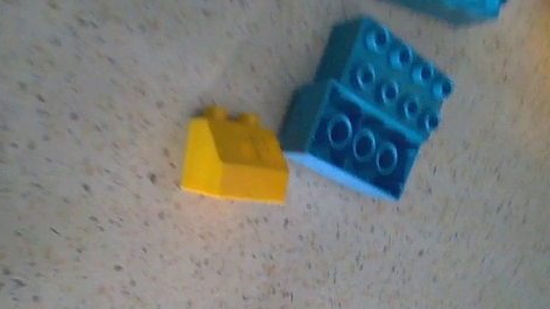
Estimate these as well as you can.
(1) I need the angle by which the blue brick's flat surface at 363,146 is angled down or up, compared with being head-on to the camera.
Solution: 1° down.
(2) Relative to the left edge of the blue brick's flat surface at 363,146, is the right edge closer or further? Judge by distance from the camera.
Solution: Further.
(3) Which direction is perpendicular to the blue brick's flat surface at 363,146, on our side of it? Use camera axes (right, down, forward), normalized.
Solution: (0.58, 0.01, -0.81)
